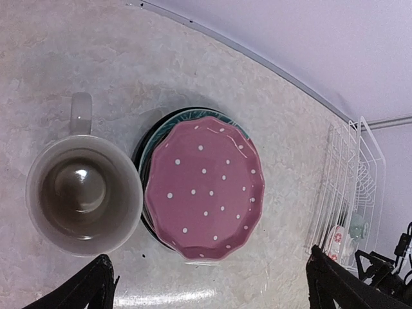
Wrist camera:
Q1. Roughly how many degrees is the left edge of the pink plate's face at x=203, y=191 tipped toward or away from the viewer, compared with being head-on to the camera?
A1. 34 degrees toward.

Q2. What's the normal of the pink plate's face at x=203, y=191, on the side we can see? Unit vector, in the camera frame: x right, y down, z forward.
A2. x=0.57, y=-0.11, z=-0.81

